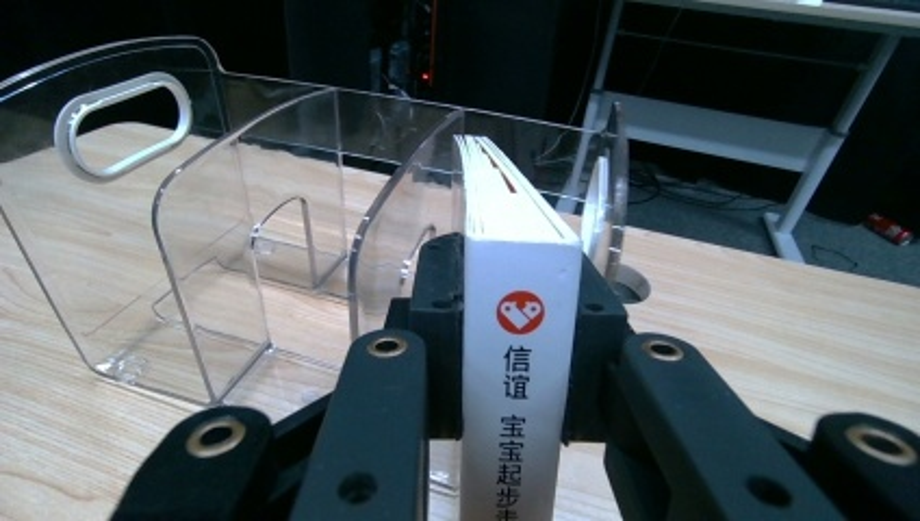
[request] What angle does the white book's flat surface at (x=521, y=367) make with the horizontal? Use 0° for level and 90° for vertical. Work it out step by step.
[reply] Normal (right, down, forward): (-0.01, 0.35, -0.94)
Up: (0.07, -0.80, -0.59)
Result: 74°
